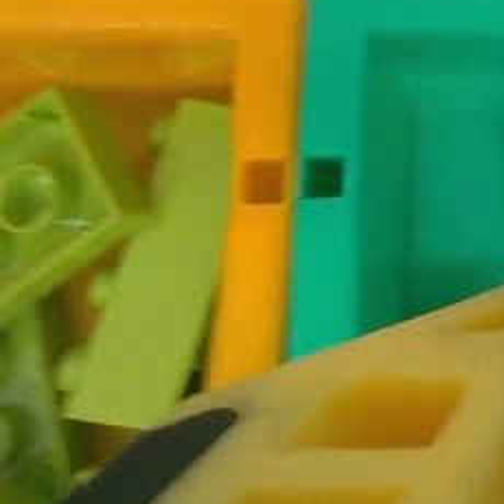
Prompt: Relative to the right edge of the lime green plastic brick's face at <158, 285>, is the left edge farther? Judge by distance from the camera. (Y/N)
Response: Y

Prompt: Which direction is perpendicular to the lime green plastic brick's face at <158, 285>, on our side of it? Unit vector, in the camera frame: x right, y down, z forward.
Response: [-0.30, -0.01, -0.95]

